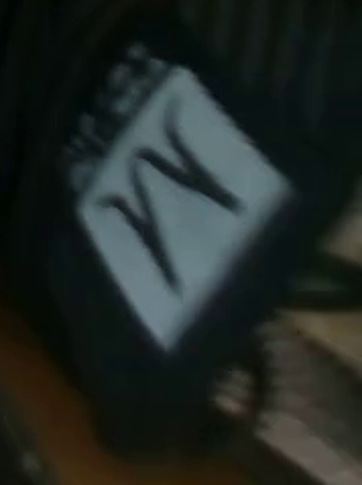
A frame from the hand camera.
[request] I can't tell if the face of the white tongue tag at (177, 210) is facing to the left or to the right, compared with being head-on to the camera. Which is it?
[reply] Left
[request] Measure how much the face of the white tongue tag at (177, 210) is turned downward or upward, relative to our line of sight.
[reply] 2 degrees up
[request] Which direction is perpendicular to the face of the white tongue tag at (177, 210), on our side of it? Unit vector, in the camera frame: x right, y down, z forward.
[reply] (-0.66, -0.01, -0.75)
